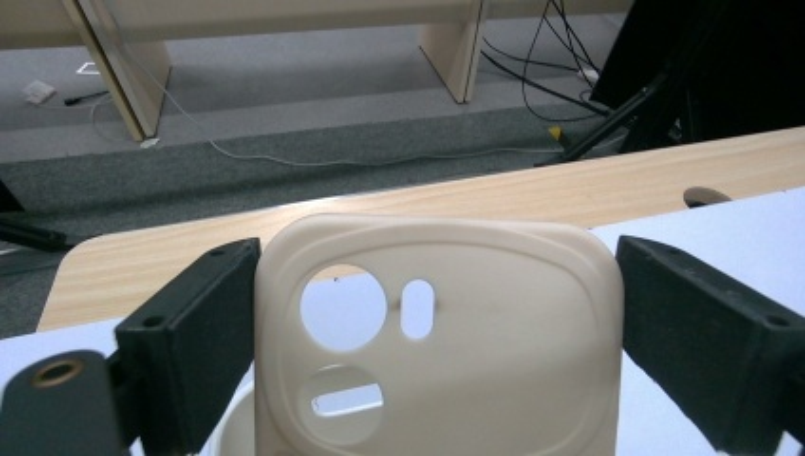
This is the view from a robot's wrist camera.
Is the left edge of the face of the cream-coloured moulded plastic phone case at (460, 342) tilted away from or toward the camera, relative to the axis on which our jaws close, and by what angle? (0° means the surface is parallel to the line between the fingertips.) Toward by 1°.
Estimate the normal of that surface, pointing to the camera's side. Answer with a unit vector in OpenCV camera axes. x=0.02, y=0.04, z=-1.00
